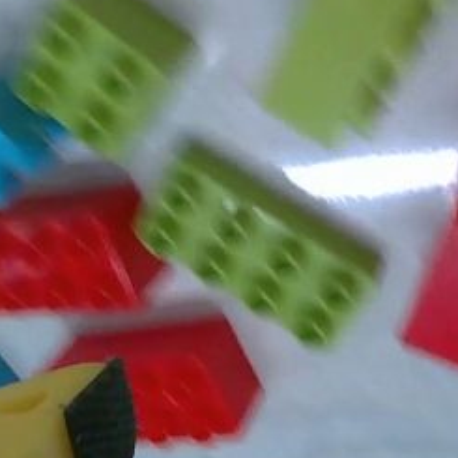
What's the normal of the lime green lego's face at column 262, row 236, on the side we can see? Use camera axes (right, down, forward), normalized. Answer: [-0.38, 0.48, -0.79]
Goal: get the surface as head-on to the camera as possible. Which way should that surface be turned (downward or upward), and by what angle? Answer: Turn it 31 deg up
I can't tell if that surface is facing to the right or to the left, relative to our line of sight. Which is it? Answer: Left
